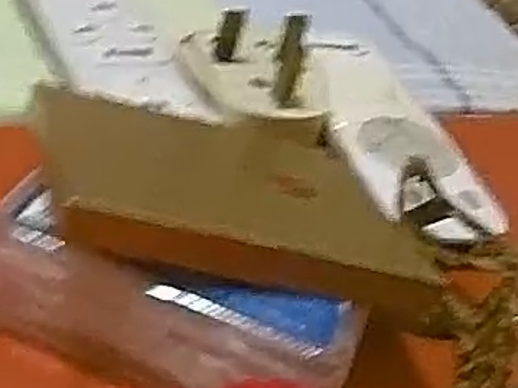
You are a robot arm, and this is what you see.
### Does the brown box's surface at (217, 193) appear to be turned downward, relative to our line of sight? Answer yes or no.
no

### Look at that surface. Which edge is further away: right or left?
the right edge

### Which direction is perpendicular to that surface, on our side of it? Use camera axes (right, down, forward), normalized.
[0.32, -0.88, -0.34]

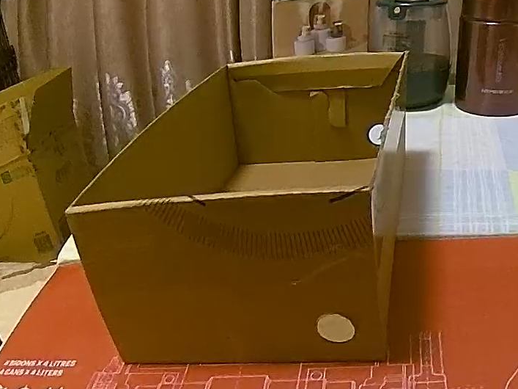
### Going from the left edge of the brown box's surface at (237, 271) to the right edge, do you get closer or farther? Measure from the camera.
closer

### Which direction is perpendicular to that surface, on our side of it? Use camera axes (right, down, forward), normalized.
[-0.25, 0.46, -0.85]

